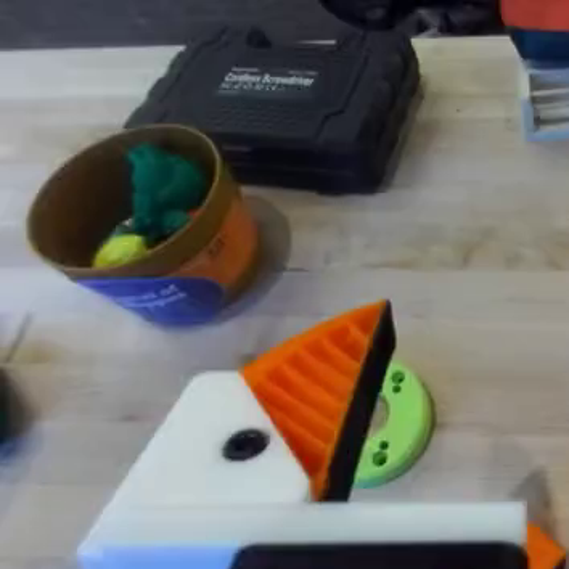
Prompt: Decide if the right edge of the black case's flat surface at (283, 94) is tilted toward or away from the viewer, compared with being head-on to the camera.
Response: toward

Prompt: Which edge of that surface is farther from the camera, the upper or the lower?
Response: upper

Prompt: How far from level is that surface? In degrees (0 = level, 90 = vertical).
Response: 1°

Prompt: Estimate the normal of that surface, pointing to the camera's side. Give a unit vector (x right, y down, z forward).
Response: [-0.37, -0.53, -0.76]

